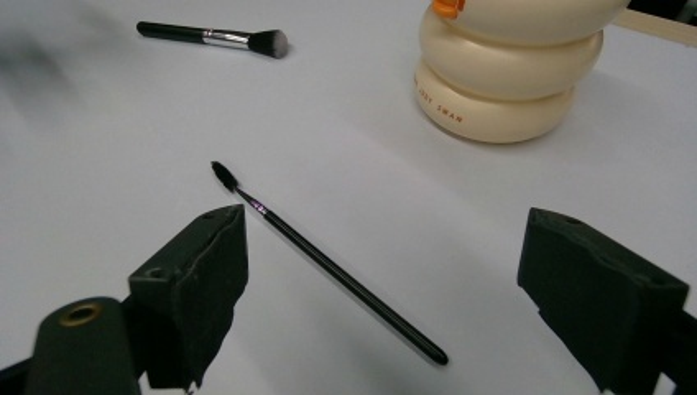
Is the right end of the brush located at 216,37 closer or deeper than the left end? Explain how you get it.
Ends: right 287,45; left 137,28
Axis, left to right (right, down, forward): x=0.94, y=0.22, z=-0.27
Result: closer
